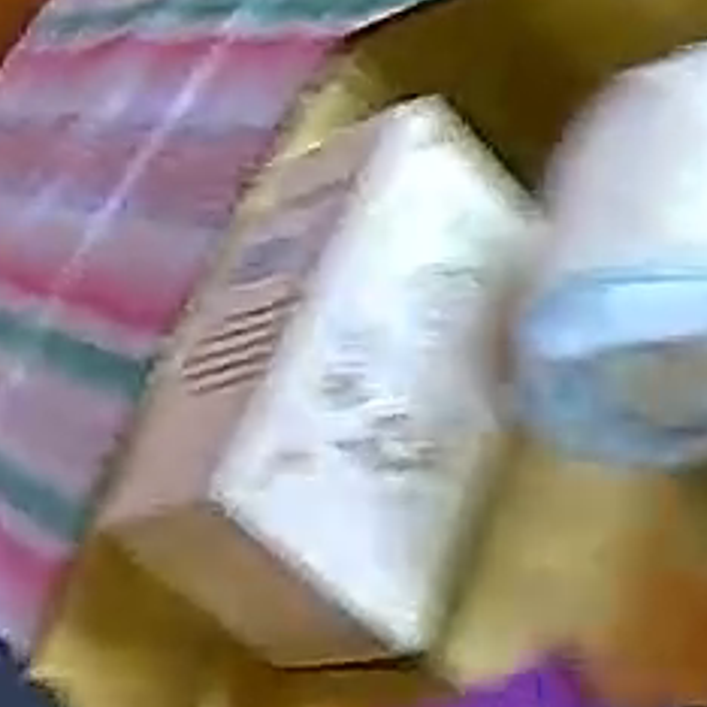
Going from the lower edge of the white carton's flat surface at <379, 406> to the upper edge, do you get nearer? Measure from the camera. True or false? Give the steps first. Normal (right, down, forward): [0.59, -0.19, -0.78]
Result: false
